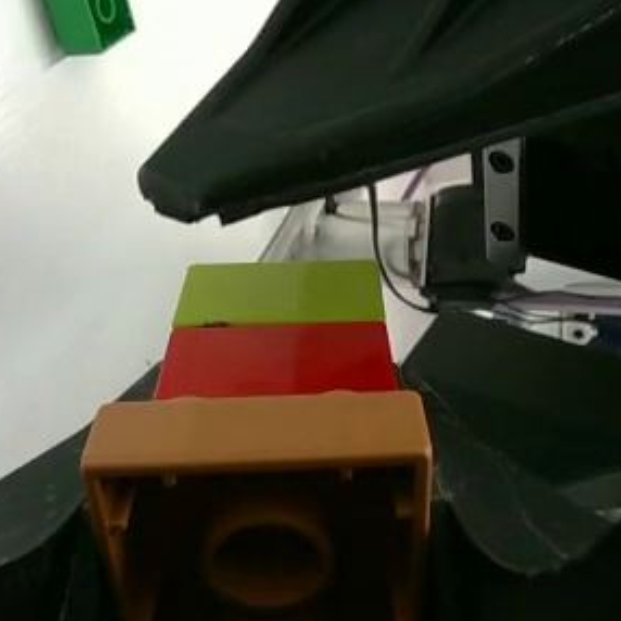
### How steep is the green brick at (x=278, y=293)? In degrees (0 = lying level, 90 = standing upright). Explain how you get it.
Ends: left (x=173, y=295); right (x=381, y=291)
Axis, right to left (right, down, forward): (-1.00, 0.02, 0.06)
Up: (0.93, 0.04, -0.36)
Result: 72 degrees

